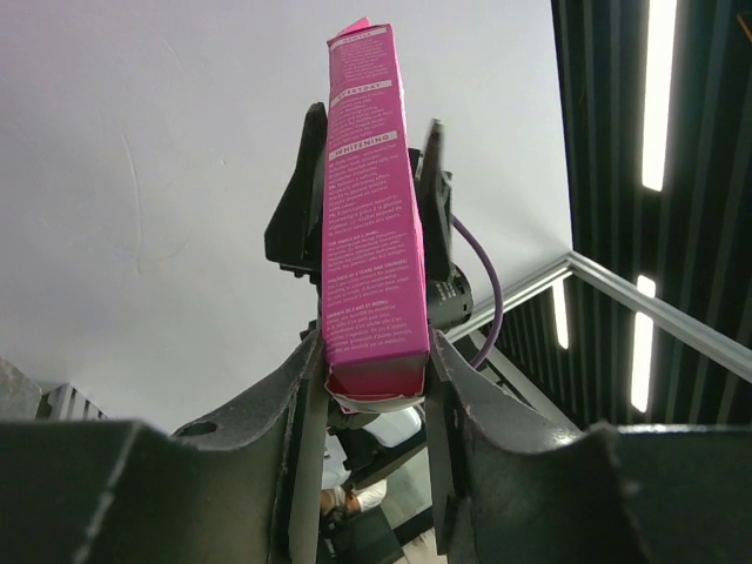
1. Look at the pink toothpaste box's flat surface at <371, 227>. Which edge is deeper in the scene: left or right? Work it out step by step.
Normal (right, down, forward): (-0.26, -0.49, -0.84)
Result: left
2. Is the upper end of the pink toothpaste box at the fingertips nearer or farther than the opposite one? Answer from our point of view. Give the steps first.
Ends: upper <361, 20>; lower <378, 411>
Axis, lower to upper (right, down, forward): (-0.04, -0.86, 0.51)
Result: farther
